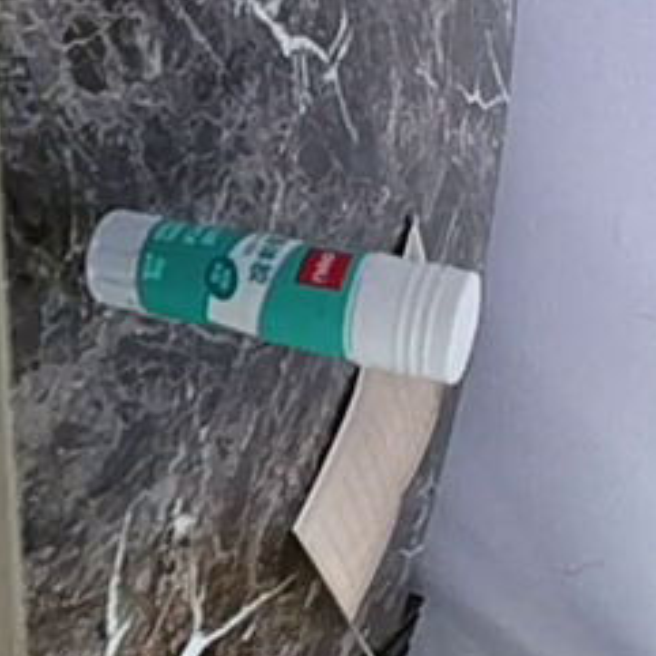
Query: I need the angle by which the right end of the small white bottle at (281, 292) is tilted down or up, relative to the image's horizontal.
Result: down by 11°
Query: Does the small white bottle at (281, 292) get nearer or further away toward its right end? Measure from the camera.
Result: nearer
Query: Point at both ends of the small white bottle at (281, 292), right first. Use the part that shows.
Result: (475, 331) and (87, 255)
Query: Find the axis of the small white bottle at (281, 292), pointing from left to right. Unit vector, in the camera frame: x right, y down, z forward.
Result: [0.93, 0.19, -0.32]
